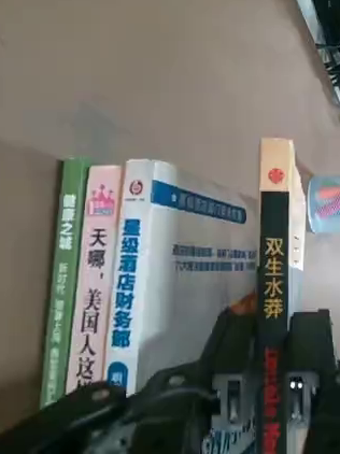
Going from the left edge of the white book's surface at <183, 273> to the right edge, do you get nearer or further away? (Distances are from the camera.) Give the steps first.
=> Normal (right, down, forward): (0.83, 0.01, -0.56)
Result: further away
